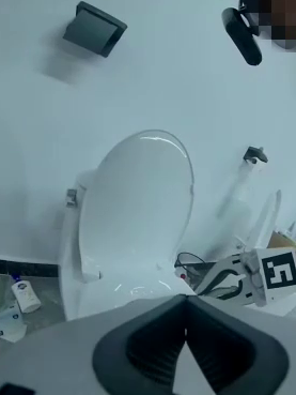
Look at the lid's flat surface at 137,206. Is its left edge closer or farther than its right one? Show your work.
Normal (right, down, forward): x=0.46, y=0.22, z=-0.86
Result: closer

